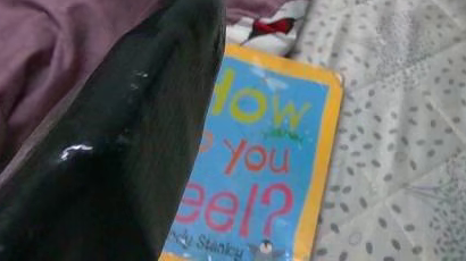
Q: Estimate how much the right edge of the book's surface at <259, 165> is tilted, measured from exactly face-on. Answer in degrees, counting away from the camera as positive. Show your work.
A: Normal (right, down, forward): [0.02, -0.41, -0.91]
Result: 4
